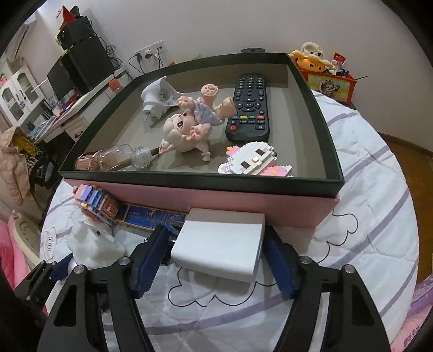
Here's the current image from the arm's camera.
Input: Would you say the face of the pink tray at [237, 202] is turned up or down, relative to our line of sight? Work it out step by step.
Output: Normal (right, down, forward): [-0.20, 0.80, -0.56]
Result: down
